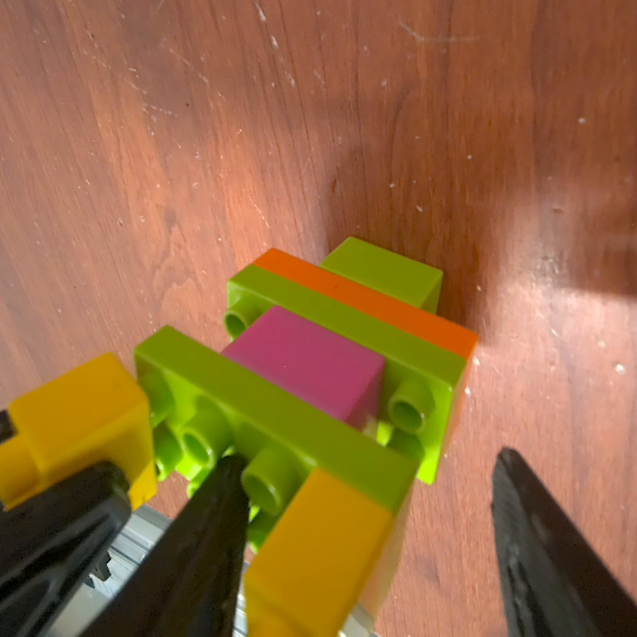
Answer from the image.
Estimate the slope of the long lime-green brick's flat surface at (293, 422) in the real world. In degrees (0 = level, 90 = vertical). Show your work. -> Normal (right, down, forward): x=-0.04, y=-0.66, z=-0.75
Up: x=-0.55, y=0.52, z=-0.65
Result: 80°.
